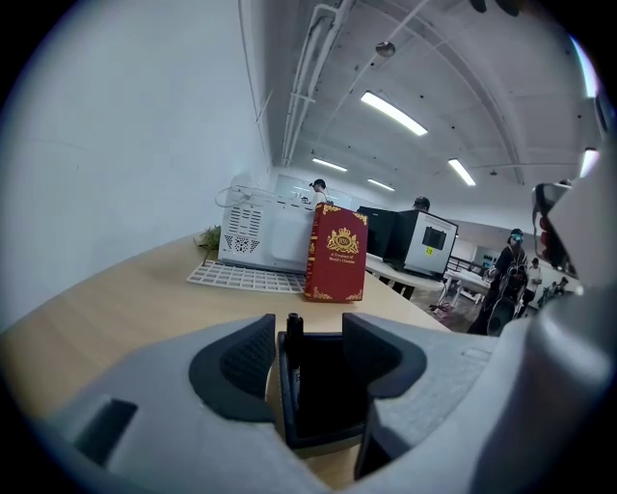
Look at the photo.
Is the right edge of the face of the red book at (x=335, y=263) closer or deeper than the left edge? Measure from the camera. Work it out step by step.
Normal (right, down, forward): [0.26, -0.12, -0.96]
Result: deeper
